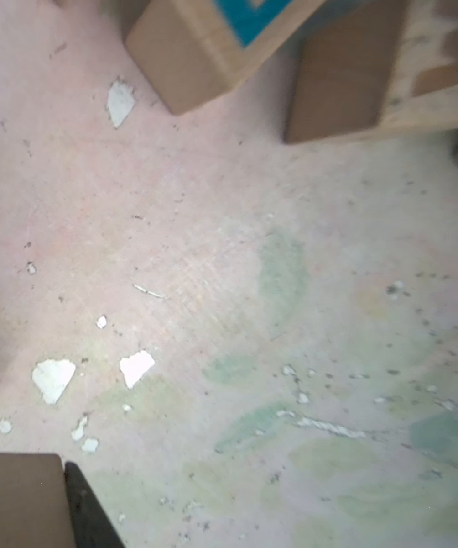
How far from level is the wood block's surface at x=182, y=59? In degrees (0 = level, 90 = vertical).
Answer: 85 deg
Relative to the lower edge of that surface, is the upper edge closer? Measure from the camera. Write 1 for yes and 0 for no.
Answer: 1
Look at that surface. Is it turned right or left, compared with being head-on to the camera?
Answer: Left
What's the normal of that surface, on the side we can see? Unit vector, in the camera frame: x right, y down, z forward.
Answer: (-0.65, 0.69, -0.30)
